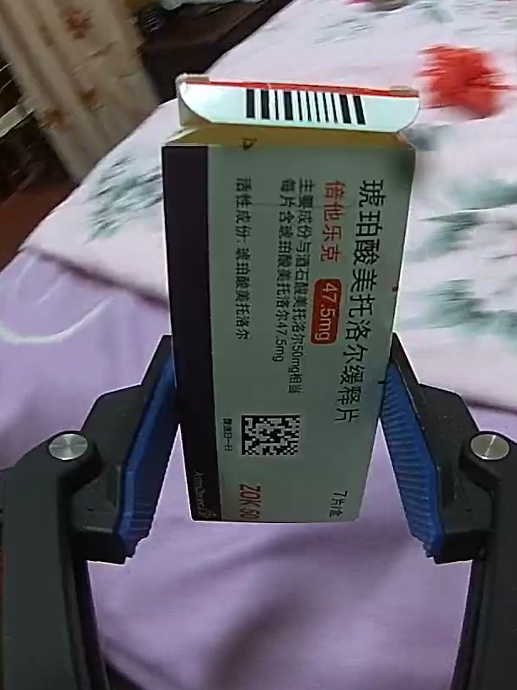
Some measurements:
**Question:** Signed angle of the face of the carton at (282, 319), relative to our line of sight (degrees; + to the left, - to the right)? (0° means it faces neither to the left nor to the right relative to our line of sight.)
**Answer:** -5

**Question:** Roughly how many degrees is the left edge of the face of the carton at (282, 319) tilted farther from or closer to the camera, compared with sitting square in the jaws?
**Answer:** closer to the camera by 4 degrees

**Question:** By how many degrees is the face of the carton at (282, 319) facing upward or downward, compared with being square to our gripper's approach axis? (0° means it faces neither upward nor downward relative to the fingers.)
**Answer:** downward by 5 degrees

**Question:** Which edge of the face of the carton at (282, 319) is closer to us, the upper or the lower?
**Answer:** the upper edge

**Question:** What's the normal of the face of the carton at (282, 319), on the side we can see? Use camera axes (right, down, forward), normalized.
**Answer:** [0.03, 0.55, -0.83]

